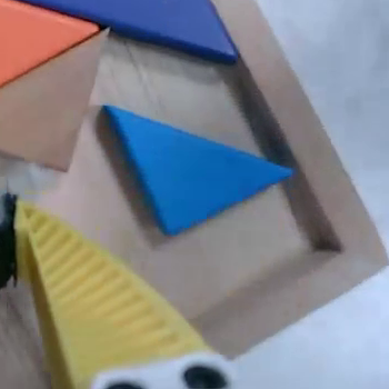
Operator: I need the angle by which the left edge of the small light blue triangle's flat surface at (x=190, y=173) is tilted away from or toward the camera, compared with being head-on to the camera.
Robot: toward the camera by 19°
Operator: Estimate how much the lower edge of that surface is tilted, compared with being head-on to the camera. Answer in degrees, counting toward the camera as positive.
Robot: -5
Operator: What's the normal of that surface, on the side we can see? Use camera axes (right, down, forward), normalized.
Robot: (0.33, 0.12, -0.94)
